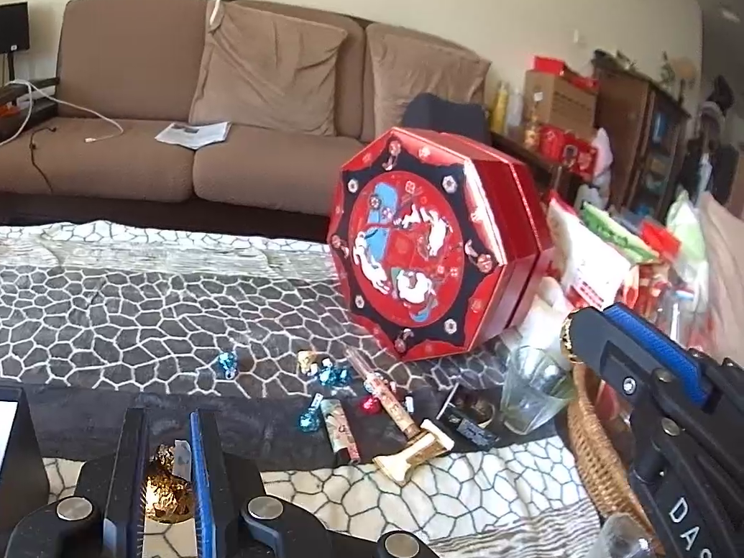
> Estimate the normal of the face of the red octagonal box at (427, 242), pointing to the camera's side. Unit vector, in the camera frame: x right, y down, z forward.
x=-0.68, y=0.16, z=-0.71
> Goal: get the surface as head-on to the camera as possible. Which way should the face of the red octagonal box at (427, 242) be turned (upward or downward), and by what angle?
turn it 8° up
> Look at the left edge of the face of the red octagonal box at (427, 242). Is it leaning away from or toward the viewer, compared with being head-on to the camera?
away
